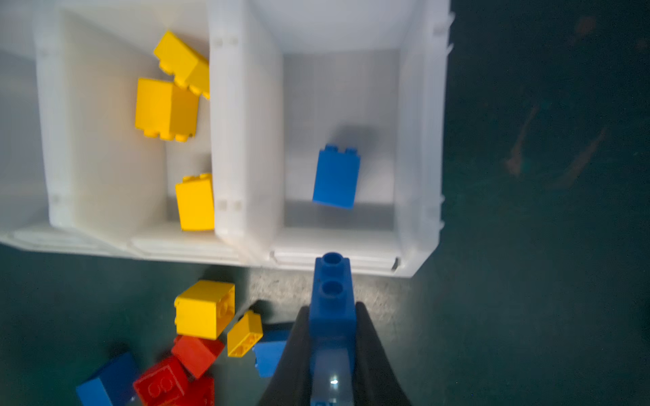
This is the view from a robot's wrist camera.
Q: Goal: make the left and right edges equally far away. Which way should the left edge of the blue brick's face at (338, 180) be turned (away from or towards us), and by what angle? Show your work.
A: Normal (right, down, forward): x=-0.10, y=0.12, z=-0.99
Result: turn it towards us by 3°
